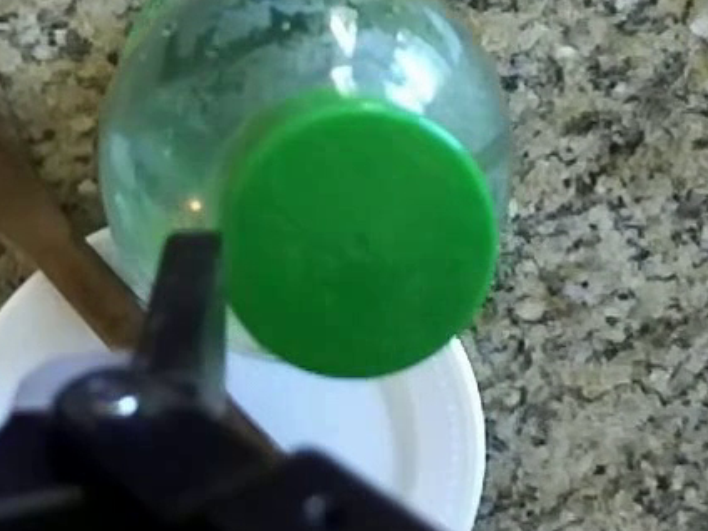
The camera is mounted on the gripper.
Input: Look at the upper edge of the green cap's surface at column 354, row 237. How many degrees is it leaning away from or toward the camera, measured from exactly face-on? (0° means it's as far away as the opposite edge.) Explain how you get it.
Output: Normal (right, down, forward): x=0.11, y=0.26, z=-0.96
Result: 14 degrees toward.
